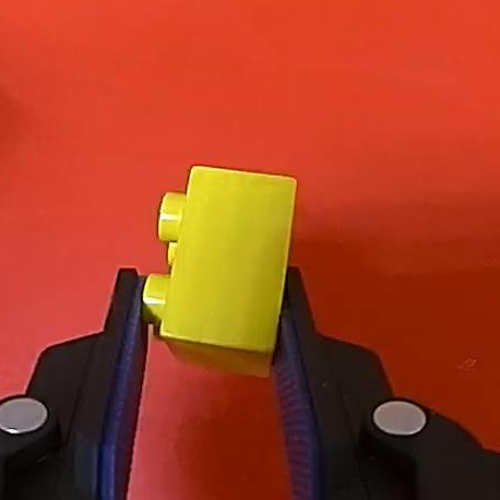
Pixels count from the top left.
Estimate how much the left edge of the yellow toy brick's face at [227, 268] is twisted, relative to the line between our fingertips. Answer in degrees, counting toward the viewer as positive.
-4
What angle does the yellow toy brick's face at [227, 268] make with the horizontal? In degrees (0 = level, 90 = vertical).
5 degrees
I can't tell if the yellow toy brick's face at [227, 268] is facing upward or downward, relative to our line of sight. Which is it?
up
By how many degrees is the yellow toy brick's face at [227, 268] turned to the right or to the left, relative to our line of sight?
left by 2 degrees
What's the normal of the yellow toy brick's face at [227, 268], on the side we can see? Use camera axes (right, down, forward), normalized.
(-0.01, -0.28, -0.96)
